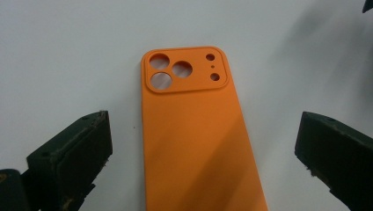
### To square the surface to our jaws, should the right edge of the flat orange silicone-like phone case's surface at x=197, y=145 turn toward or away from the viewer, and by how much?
Turn it toward the viewer by 2°.

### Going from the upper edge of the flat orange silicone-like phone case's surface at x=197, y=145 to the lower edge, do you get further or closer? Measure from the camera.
Closer.

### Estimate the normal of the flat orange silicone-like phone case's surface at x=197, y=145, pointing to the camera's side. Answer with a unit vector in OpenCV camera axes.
[0.04, -0.40, -0.92]

